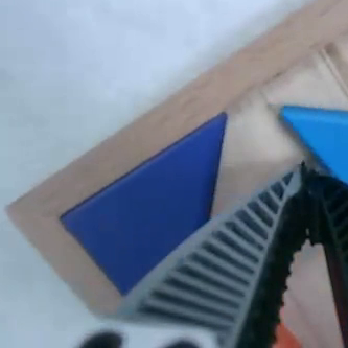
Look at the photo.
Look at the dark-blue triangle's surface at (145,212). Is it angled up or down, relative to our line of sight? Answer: down
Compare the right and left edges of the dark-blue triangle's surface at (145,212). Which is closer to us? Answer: right
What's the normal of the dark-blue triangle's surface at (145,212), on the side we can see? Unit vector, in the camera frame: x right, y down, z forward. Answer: (-0.25, 0.42, -0.87)
